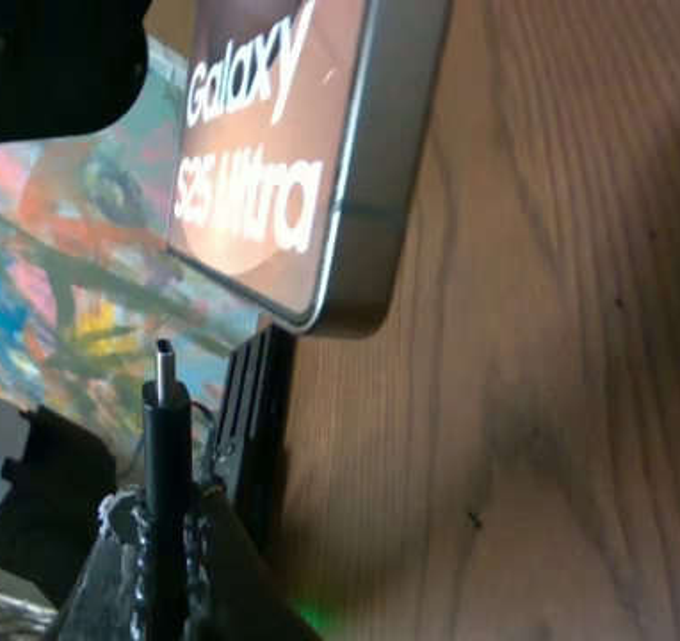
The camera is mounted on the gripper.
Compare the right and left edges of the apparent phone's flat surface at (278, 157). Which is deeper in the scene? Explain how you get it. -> Normal (right, down, forward): (-0.87, -0.09, -0.49)
Result: the left edge
